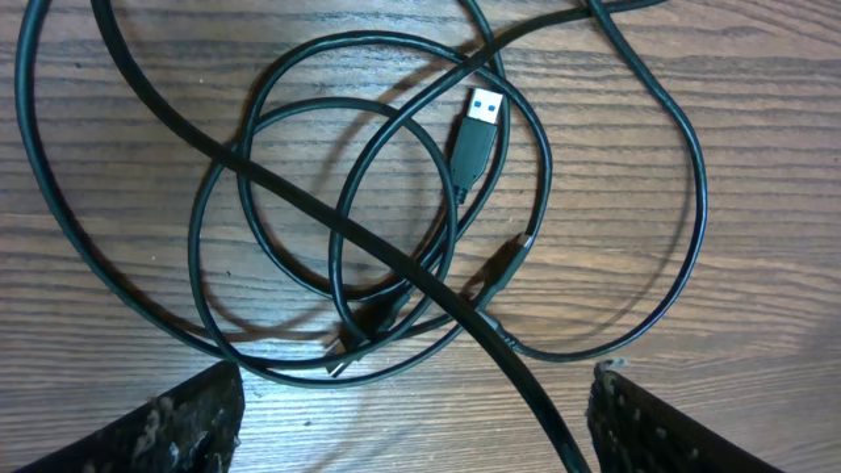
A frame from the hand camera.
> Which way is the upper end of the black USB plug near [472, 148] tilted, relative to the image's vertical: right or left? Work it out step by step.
Ends: upper [490, 91]; lower [456, 202]
Result: Right
